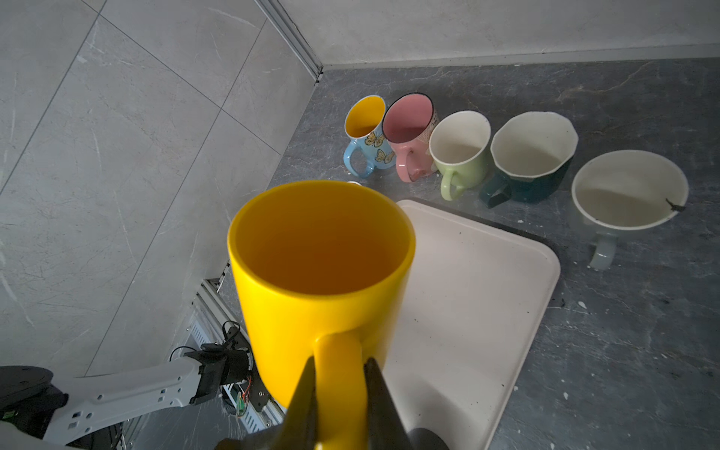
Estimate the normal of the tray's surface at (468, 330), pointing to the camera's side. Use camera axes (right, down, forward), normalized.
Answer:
(-0.47, -0.32, -0.82)
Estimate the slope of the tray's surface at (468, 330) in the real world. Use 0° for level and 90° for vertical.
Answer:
0°.
